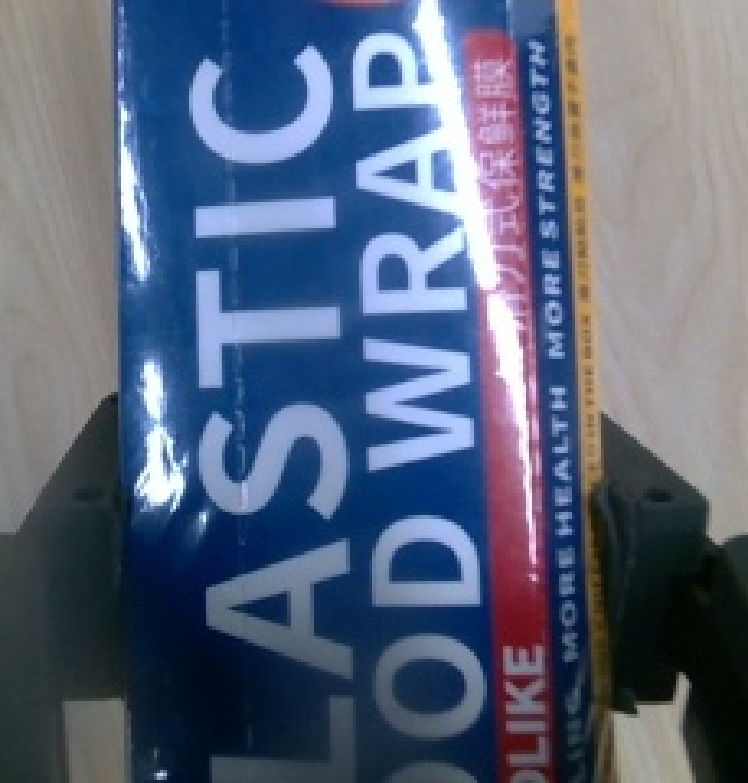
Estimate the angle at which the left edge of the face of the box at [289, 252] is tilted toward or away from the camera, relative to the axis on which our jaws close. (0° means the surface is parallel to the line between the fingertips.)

Away from the camera by 2°

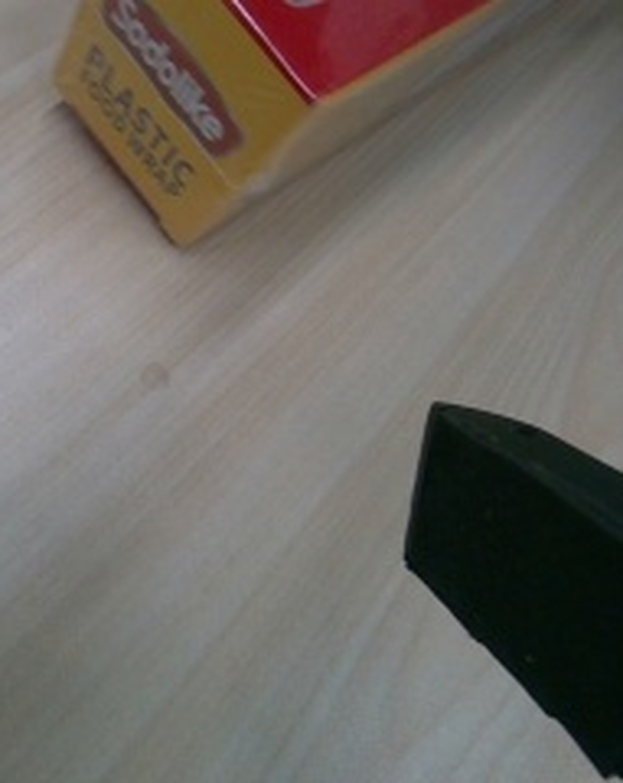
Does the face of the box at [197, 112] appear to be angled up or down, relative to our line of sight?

Down

